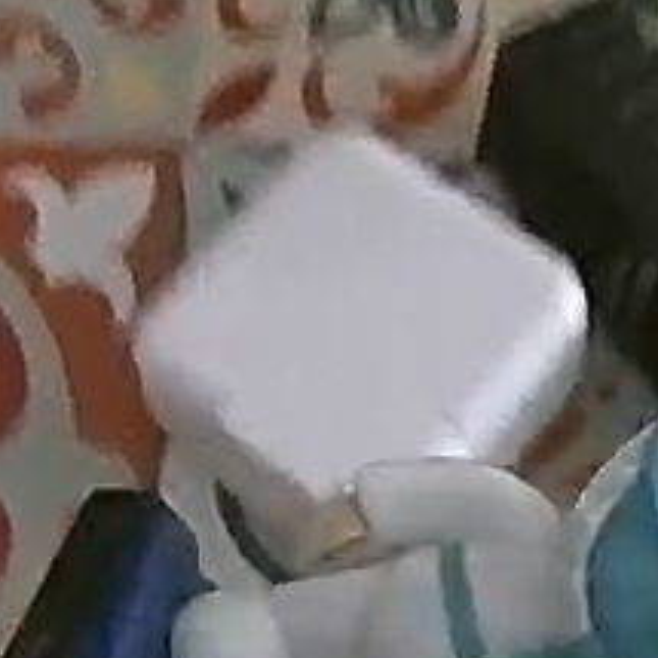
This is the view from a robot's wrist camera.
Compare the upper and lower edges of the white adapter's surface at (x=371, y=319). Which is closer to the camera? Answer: The lower edge.
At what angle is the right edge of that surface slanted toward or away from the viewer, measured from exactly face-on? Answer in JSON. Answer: {"direction": "toward", "degrees": 2}
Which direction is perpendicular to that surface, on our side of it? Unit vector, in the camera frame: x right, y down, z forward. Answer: x=-0.05, y=-0.41, z=-0.91
